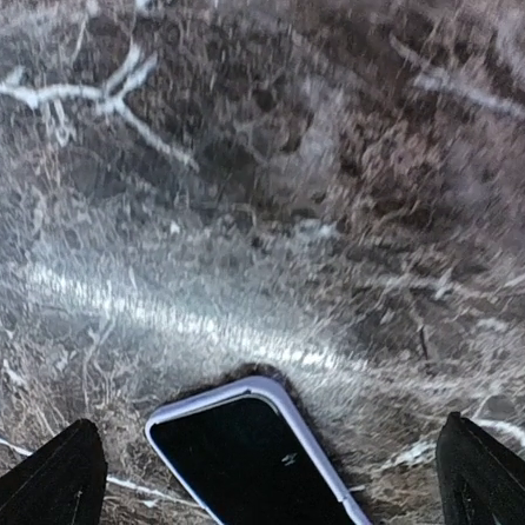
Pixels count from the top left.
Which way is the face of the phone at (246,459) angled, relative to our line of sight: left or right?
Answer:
left
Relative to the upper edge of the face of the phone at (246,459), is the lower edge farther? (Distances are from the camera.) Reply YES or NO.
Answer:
YES
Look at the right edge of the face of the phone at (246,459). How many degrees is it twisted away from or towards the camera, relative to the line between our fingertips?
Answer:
towards by 6 deg
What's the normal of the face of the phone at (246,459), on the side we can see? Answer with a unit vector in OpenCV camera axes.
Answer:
x=-0.12, y=0.30, z=-0.95
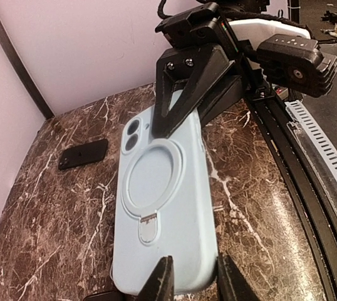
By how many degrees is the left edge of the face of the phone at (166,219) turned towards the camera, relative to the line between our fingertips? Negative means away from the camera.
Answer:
-35
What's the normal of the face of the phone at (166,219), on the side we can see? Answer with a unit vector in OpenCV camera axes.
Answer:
x=-0.66, y=-0.48, z=-0.58
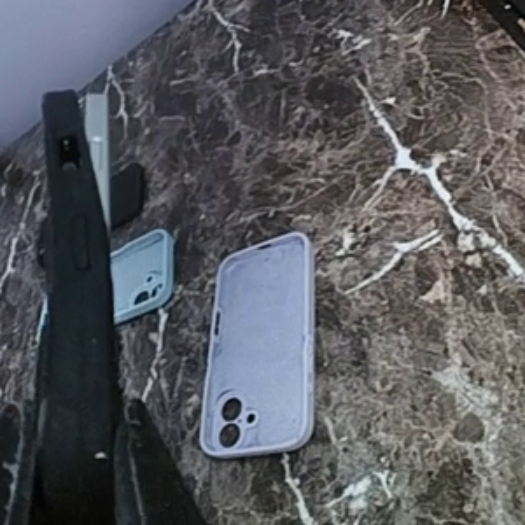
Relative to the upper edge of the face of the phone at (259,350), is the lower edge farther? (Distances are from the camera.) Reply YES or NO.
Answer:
NO
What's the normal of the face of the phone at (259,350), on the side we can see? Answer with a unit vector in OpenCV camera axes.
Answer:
x=-0.55, y=-0.44, z=-0.71
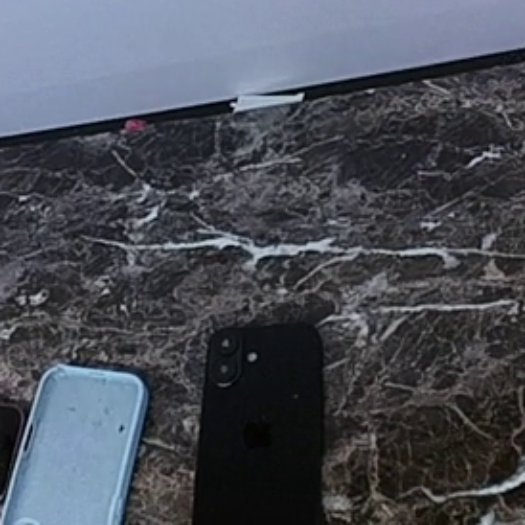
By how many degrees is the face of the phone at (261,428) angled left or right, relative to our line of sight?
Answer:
left by 15 deg
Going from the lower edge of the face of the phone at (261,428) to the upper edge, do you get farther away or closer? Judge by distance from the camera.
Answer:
farther away
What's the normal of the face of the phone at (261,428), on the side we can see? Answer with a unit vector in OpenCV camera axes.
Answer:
x=-0.24, y=-0.51, z=-0.82
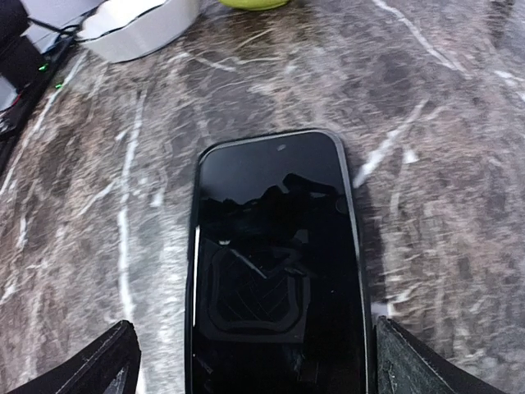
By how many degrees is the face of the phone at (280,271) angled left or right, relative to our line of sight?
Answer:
left by 9 deg
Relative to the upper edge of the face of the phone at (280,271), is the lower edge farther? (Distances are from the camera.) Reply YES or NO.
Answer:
NO
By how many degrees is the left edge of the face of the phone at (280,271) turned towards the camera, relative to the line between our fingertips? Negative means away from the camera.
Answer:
-13
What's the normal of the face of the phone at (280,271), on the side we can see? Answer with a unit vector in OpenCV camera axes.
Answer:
x=-0.21, y=-0.41, z=-0.89
